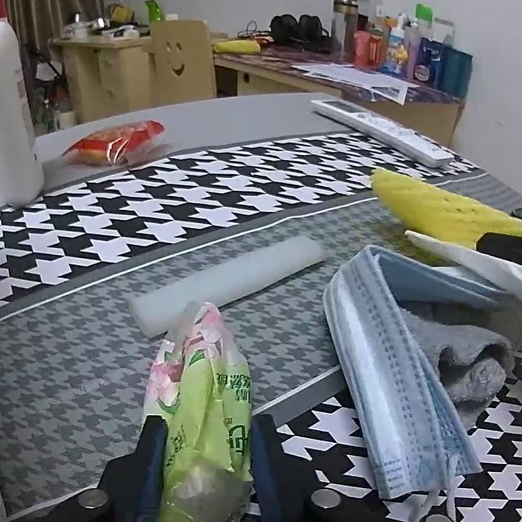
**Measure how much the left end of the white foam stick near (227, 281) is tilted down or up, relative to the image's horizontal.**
down by 21°

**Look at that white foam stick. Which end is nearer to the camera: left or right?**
left

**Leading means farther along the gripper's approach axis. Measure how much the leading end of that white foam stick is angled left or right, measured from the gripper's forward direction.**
right by 63°

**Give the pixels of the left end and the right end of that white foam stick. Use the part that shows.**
(132, 318) and (323, 245)

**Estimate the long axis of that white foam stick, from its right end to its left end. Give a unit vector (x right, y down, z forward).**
x=-0.79, y=0.29, z=-0.54

